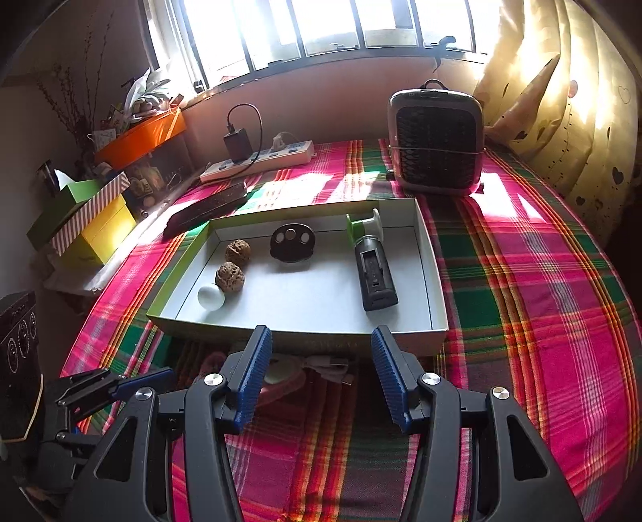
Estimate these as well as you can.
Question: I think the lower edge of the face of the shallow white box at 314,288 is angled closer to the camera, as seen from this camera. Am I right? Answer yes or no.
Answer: yes

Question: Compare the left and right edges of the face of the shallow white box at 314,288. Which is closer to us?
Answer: right

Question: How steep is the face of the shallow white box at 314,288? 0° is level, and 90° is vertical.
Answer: 1°

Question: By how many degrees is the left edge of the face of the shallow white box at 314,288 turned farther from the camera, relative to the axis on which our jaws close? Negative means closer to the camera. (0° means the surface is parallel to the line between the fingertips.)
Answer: 12

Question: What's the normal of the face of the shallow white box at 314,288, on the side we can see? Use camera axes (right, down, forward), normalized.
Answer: x=-0.20, y=-0.70, z=-0.68

